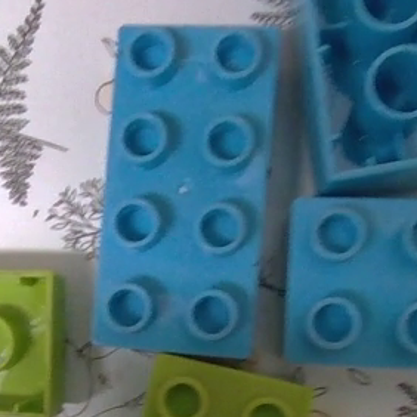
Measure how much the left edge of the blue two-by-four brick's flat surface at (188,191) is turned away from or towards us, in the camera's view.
5° away

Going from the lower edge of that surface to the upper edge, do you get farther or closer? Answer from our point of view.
farther

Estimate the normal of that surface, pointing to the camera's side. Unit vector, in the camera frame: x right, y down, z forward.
[-0.05, -0.21, -0.98]

